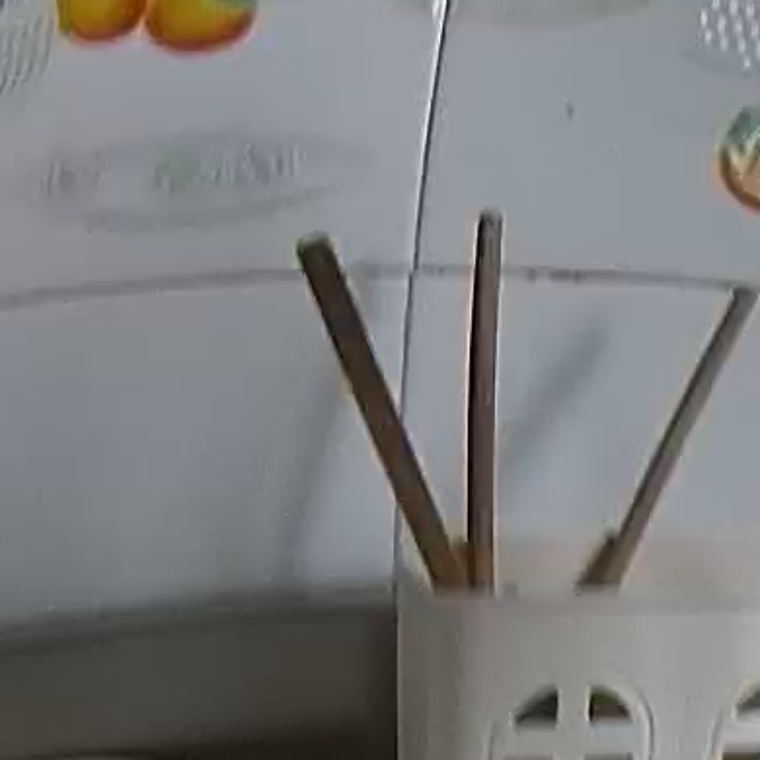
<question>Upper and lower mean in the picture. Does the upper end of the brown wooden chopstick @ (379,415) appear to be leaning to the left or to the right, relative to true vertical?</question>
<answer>To the left.</answer>
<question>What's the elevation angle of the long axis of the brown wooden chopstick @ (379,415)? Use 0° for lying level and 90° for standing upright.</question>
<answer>63 deg.</answer>
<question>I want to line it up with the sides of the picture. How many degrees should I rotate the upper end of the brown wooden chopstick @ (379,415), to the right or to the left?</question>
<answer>Turn it 22 deg to the right.</answer>
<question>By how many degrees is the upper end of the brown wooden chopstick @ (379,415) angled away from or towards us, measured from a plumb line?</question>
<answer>16 deg towards us.</answer>
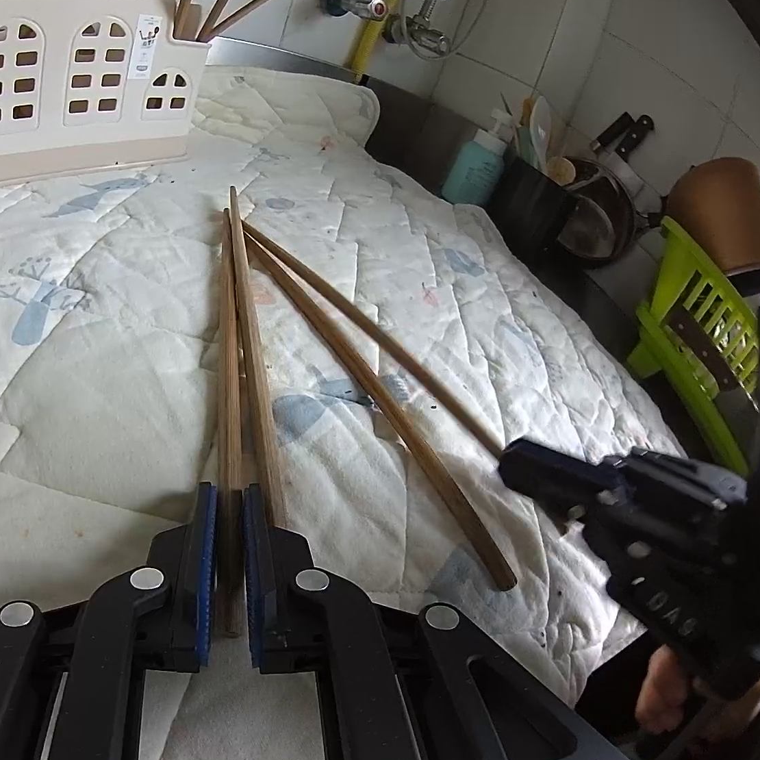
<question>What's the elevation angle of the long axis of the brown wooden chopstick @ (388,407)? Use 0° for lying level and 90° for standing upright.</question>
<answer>0 deg.</answer>
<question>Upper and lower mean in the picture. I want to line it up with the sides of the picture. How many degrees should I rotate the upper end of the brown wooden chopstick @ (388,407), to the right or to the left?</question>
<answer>Turn it 37 deg to the right.</answer>
